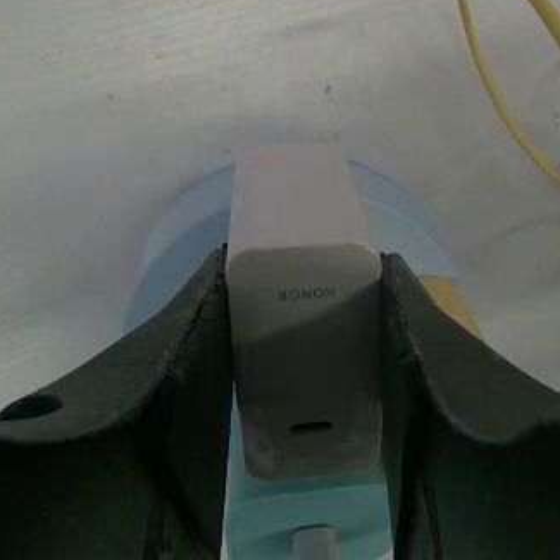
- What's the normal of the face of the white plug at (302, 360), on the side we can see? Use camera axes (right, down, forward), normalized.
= [0.01, 0.53, -0.85]
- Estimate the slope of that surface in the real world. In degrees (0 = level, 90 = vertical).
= 22 degrees
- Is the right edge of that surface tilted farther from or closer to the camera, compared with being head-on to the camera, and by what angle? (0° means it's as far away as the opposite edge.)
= 3 degrees farther
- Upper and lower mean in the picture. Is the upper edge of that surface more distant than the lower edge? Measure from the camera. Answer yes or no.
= No
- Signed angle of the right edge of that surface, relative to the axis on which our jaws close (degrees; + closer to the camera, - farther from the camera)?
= -5
